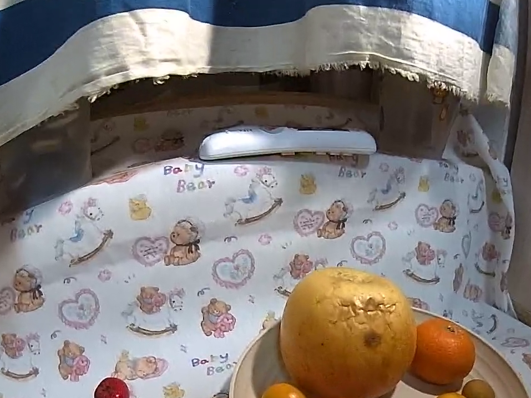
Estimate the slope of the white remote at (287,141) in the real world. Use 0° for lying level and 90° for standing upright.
0°
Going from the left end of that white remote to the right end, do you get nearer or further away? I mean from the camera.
Further away
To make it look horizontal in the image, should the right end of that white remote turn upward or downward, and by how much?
Turn it 1° down
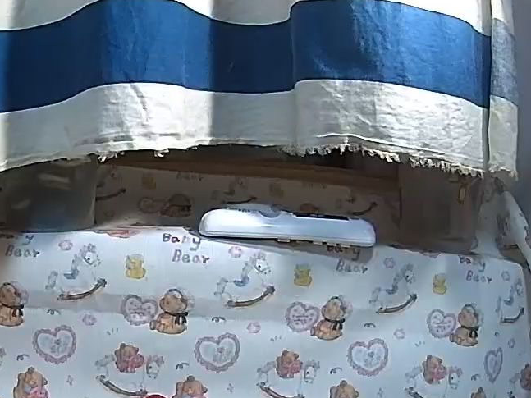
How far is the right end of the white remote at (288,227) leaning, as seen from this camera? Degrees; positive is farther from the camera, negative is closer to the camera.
5
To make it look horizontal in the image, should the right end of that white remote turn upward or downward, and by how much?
Turn it 6° up
